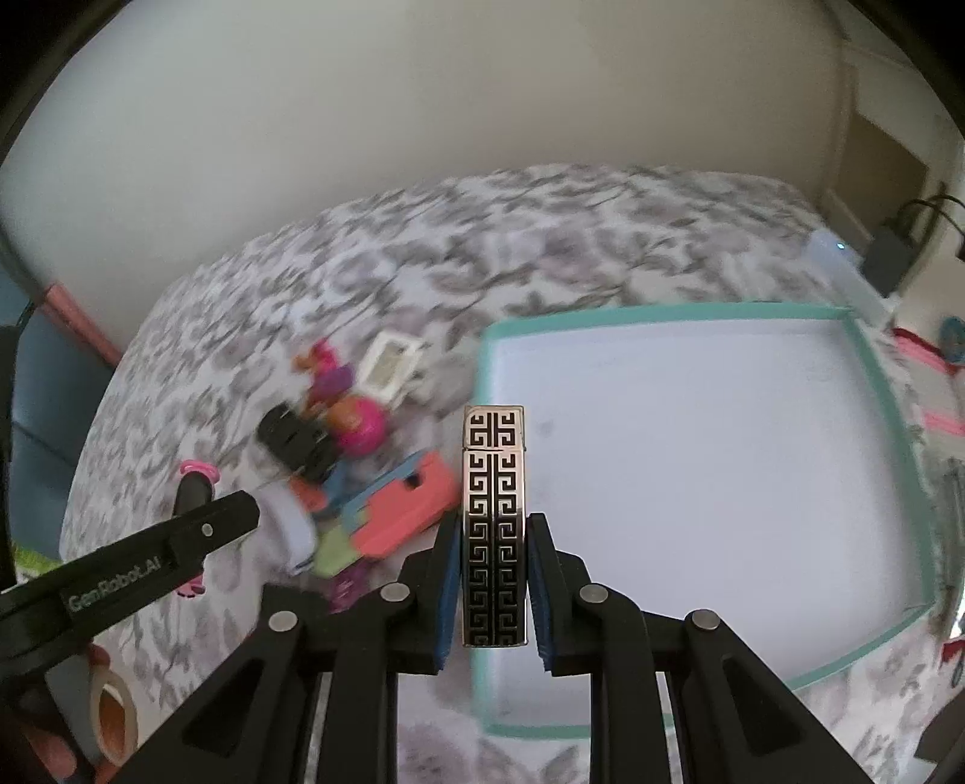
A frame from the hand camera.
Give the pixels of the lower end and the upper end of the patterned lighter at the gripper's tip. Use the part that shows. 498,646 and 487,405
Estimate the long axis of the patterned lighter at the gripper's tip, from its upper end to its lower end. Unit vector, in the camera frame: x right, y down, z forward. (0.03, 0.91, -0.42)
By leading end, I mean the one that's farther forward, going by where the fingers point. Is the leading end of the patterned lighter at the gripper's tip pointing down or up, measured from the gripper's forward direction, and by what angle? 55° up
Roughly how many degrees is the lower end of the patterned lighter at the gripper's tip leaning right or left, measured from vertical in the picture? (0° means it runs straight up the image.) 2° right
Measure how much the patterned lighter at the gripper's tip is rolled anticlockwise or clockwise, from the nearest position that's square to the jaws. 3° anticlockwise
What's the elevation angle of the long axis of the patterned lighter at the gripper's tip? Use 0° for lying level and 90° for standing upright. 8°
